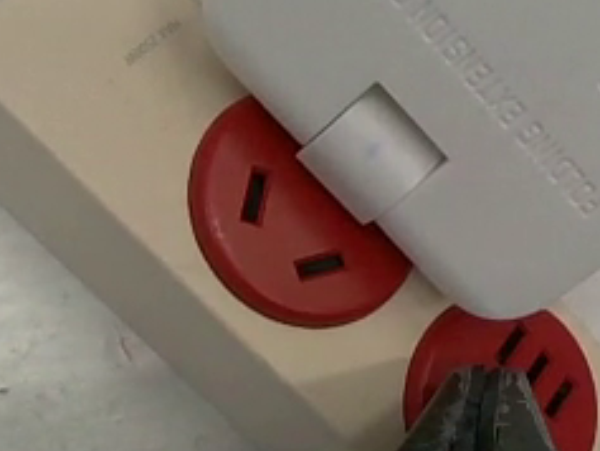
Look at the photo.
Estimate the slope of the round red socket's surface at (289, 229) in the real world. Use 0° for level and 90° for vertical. 1°
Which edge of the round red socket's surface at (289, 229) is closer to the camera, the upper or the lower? the lower edge
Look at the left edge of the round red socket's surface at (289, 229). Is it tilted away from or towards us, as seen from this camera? towards us
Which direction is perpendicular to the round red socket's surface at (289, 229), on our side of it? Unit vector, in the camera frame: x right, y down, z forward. (0.38, -0.22, -0.90)
